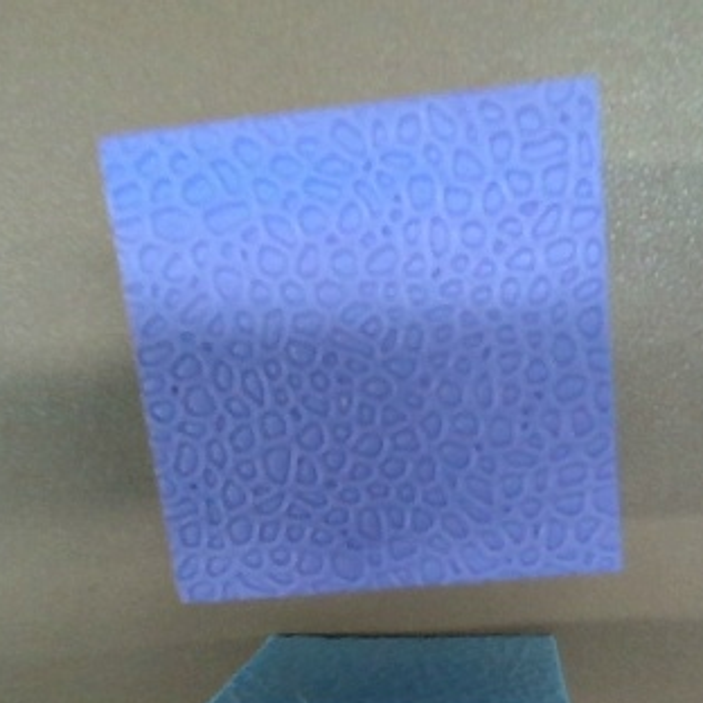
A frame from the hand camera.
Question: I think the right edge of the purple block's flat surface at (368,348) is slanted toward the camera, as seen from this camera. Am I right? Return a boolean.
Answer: true

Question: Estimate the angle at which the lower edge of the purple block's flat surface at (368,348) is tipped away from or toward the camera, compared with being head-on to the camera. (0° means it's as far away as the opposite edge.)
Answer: 3° away from the camera

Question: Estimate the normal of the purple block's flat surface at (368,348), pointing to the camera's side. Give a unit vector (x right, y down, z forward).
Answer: [-0.18, 0.06, -0.98]

